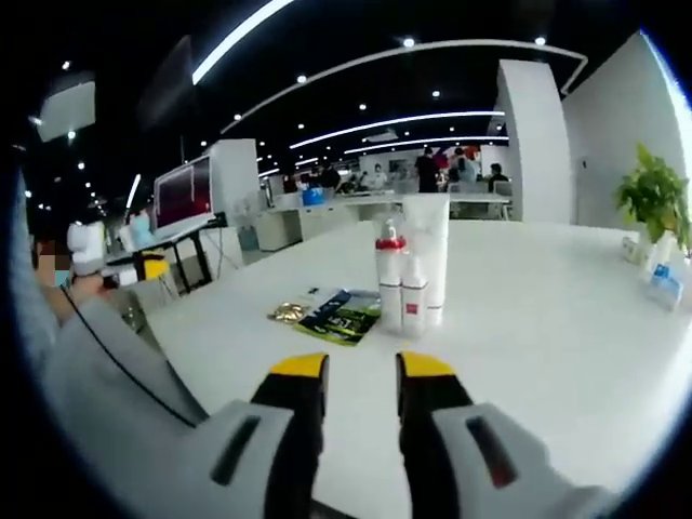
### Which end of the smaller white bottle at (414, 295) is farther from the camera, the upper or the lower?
the lower end

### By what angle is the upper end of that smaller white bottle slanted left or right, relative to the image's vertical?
0 deg

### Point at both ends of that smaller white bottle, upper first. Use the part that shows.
(414, 254) and (413, 336)

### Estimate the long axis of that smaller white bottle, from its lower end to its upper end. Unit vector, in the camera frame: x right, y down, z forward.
[-0.10, -0.96, -0.26]

